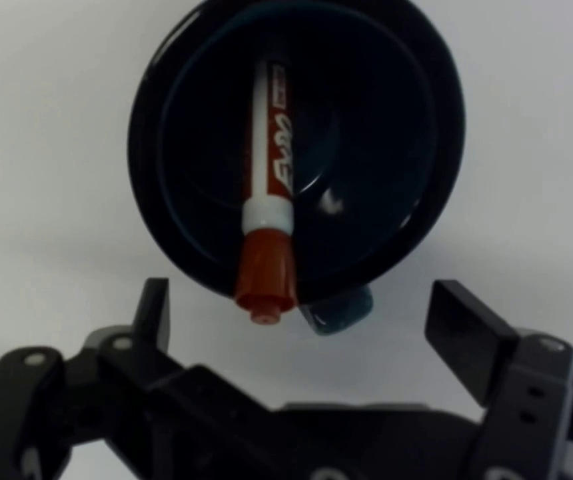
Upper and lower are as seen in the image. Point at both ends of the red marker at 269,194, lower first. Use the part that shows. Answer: 266,324 and 272,56
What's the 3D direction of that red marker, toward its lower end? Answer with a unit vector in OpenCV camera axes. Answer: (0.00, 0.89, -0.46)
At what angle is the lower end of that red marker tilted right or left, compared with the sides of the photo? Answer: 1° left
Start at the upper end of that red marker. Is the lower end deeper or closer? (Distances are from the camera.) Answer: Closer
